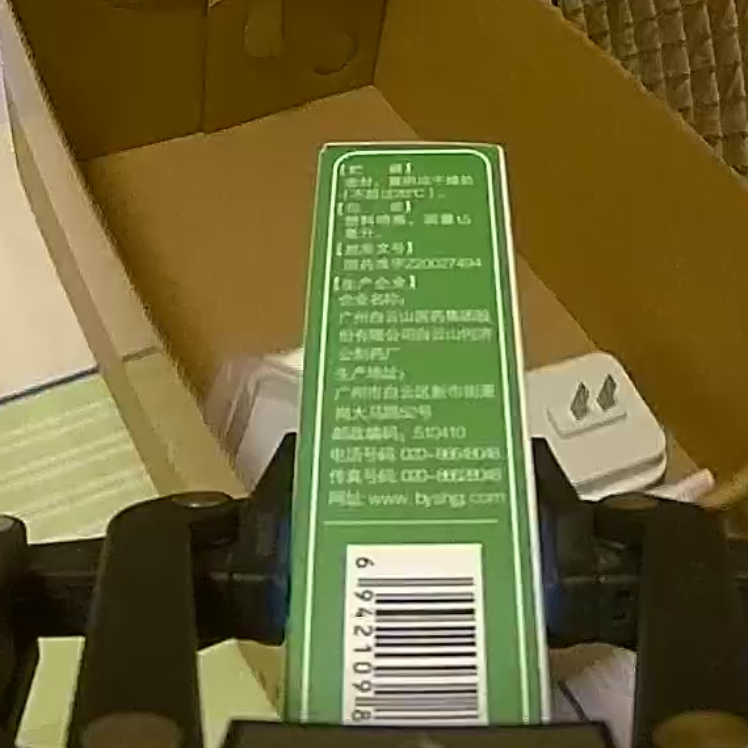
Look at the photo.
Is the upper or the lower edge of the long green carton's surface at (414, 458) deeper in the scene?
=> the upper edge
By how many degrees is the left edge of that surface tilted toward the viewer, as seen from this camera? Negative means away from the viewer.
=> -1
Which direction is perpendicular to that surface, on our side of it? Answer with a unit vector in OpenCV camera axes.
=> [-0.04, -0.55, -0.83]
